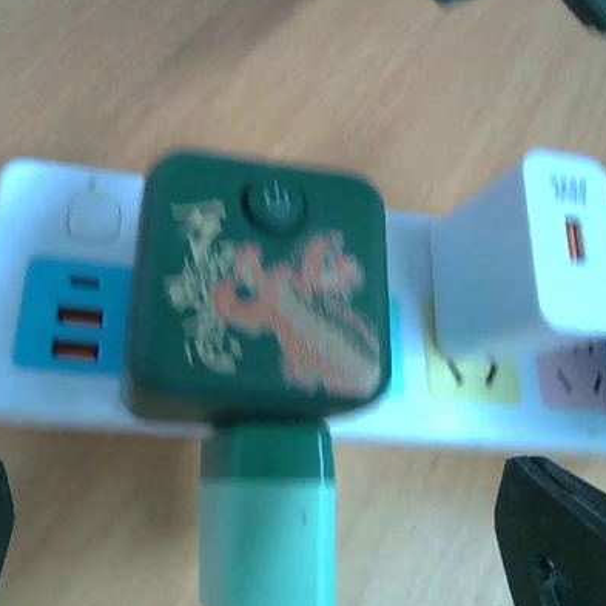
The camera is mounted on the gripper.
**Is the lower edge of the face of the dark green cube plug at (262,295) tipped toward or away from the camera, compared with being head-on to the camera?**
toward

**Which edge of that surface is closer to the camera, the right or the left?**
left

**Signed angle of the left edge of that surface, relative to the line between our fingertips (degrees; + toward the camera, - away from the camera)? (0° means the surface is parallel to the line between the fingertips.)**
13

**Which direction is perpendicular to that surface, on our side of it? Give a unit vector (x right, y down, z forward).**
x=0.30, y=-0.27, z=-0.91

